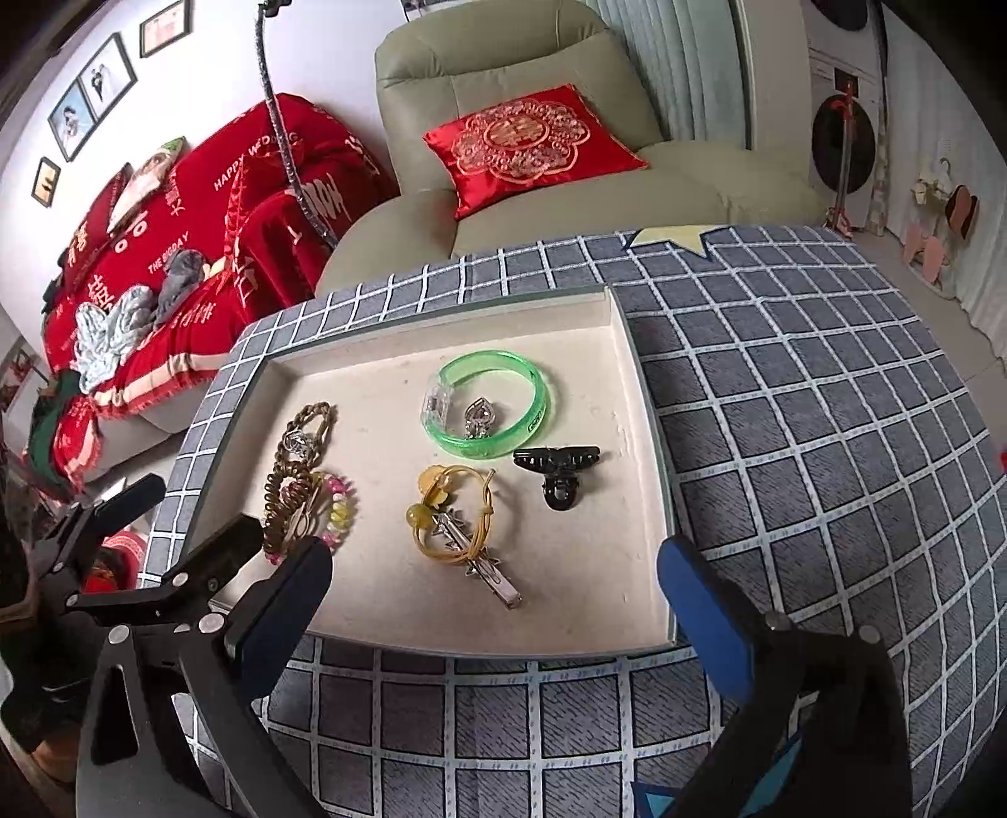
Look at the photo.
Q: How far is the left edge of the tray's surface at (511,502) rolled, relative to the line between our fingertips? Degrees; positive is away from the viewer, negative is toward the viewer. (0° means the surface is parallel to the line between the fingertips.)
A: 14
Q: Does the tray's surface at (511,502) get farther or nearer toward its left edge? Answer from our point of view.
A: Farther
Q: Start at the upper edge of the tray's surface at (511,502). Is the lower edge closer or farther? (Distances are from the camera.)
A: Closer
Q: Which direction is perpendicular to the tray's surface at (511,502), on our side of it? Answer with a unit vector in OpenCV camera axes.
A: (-0.21, -0.61, -0.76)
